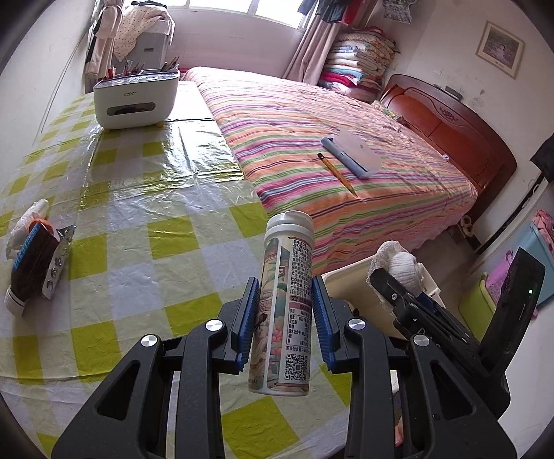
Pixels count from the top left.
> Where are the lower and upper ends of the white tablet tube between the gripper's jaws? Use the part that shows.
(279, 396) and (290, 210)
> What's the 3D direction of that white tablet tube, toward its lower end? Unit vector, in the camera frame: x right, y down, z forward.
x=-0.08, y=0.80, z=-0.60
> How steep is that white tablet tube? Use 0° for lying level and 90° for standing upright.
7°.
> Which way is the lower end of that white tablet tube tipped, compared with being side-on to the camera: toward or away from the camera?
Toward.
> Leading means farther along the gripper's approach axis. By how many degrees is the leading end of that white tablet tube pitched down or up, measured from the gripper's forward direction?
38° up.
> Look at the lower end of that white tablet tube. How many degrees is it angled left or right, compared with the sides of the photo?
4° left.
